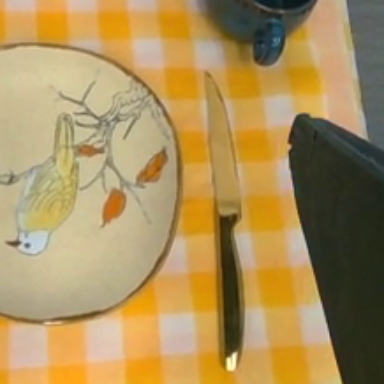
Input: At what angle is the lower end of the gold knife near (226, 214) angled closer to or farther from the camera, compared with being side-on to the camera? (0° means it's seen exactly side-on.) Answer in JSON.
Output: {"direction": "closer", "degrees": 13}
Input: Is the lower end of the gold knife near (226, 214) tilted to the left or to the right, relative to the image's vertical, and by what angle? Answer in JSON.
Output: {"direction": "right", "degrees": 4}
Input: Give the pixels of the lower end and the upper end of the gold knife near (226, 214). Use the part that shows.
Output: (235, 370) and (217, 72)
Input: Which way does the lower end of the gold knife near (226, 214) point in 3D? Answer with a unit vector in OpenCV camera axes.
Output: (0.03, 0.97, -0.25)
